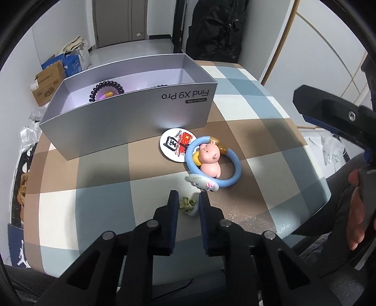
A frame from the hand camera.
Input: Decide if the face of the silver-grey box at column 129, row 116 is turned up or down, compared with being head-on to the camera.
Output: Down.
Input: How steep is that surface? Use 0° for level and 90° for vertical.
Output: 89 deg.
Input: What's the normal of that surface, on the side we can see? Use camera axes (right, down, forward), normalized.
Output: (0.34, 0.80, -0.50)
